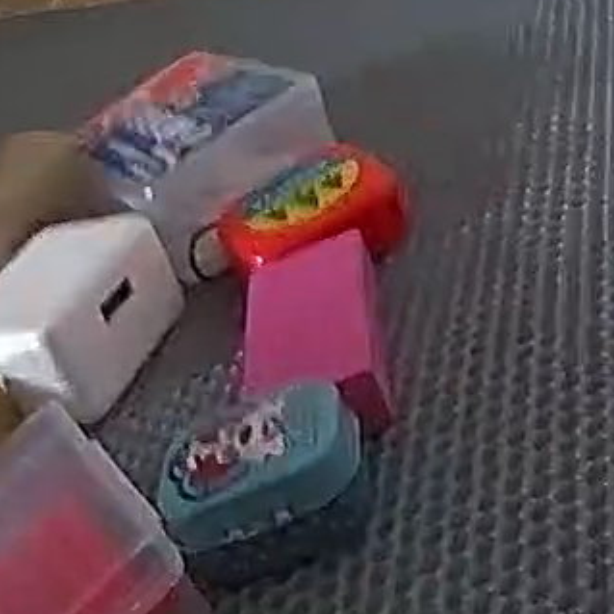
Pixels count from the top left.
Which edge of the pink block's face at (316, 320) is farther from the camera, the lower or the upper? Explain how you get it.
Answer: Normal (right, down, forward): (-0.39, -0.78, -0.48)
Result: upper
